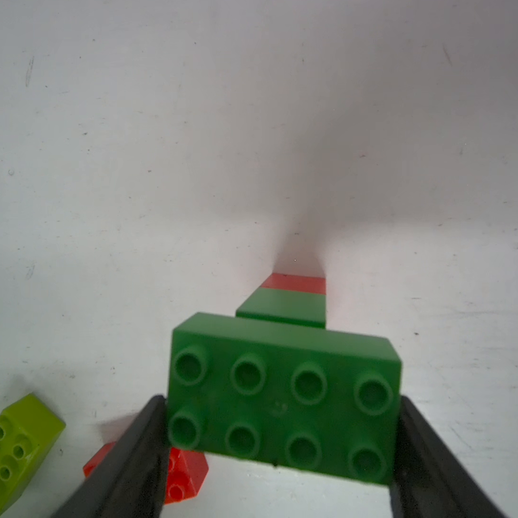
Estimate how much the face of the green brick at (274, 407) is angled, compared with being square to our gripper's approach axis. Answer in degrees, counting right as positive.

-6

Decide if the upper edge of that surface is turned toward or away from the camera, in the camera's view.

Toward the camera

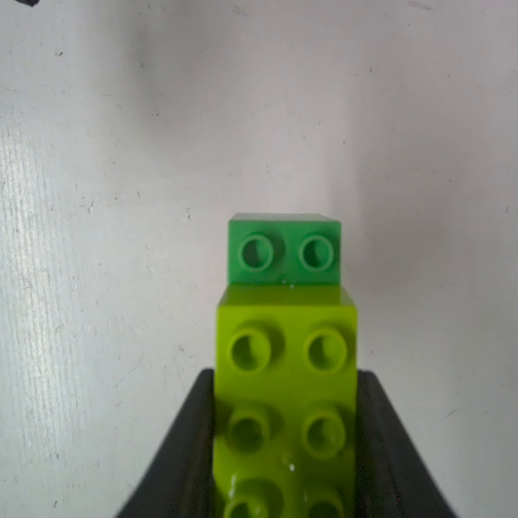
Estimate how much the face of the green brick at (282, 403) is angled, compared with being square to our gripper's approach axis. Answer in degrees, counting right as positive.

2

